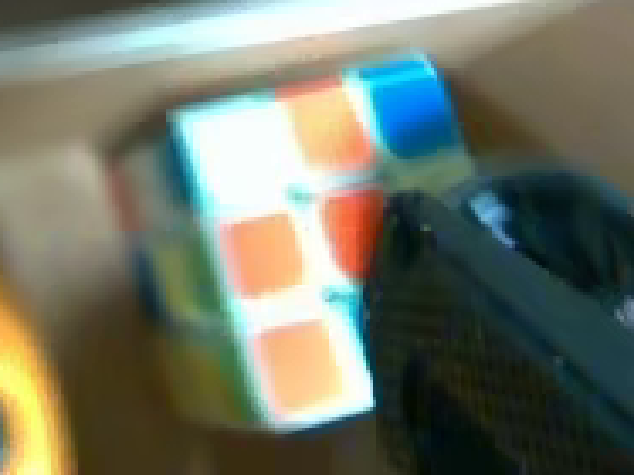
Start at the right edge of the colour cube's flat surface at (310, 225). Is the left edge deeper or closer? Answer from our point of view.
Closer

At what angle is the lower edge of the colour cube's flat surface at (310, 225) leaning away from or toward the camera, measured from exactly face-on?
9° toward the camera

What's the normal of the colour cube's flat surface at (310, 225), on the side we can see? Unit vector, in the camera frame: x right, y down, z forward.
(0.37, -0.14, -0.92)

